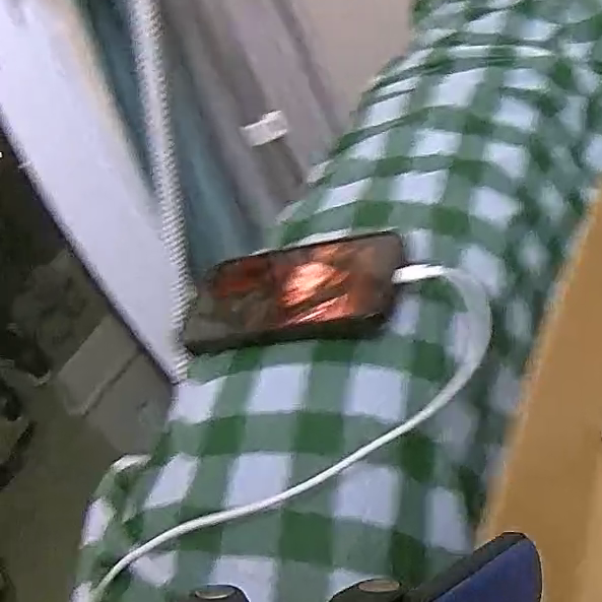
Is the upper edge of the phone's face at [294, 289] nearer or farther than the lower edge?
Farther
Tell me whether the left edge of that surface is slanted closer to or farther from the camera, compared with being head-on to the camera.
Farther from the camera
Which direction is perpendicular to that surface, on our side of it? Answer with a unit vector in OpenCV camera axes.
x=-0.43, y=-0.71, z=-0.56
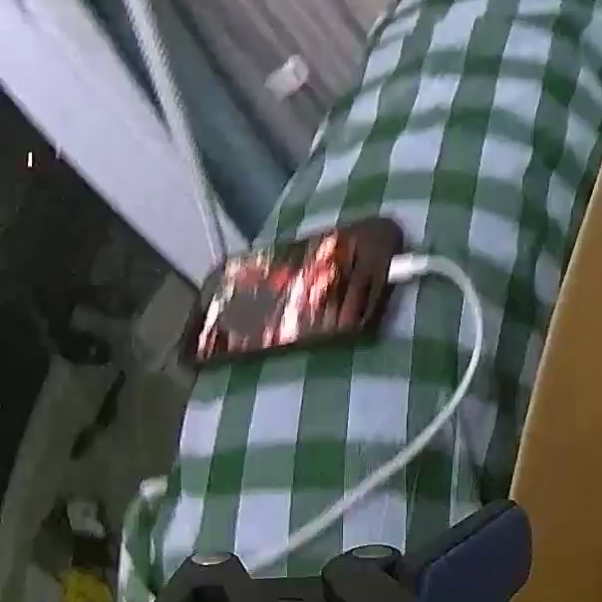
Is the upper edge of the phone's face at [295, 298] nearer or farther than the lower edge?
Farther
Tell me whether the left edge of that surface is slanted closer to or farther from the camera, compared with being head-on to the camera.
Farther from the camera
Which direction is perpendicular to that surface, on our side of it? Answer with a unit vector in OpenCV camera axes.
x=-0.60, y=-0.56, z=-0.57
